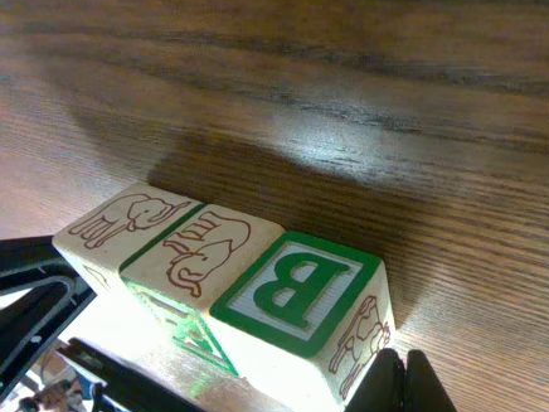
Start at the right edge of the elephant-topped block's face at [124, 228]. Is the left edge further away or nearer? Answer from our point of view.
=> Further away
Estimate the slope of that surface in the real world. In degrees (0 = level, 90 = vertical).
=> 88°
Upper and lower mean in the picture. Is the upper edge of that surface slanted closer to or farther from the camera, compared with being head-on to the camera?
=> Farther from the camera
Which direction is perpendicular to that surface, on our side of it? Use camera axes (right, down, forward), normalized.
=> [-0.27, -0.76, -0.59]
